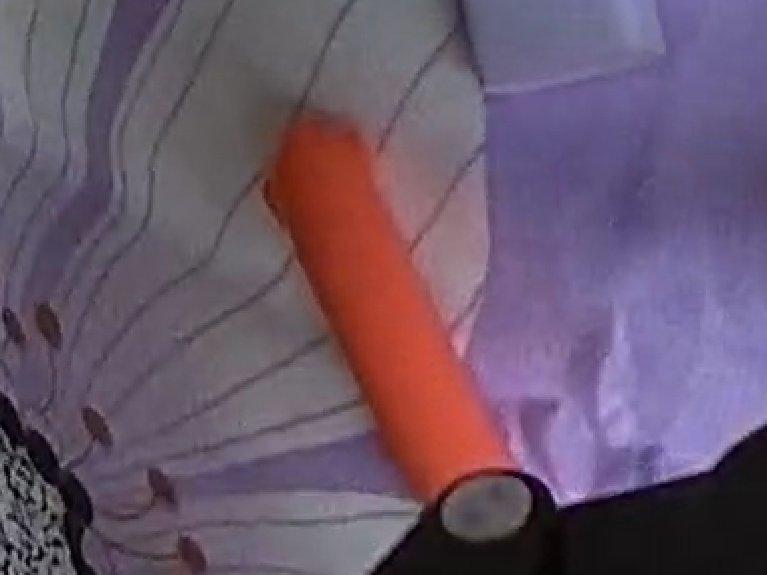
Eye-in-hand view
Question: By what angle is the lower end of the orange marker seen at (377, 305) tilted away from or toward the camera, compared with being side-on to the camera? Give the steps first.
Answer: Ends: lower (469, 491); upper (301, 112)
Axis, upper to lower (right, down, forward): (0.40, 0.91, -0.14)
Result: 8 degrees toward

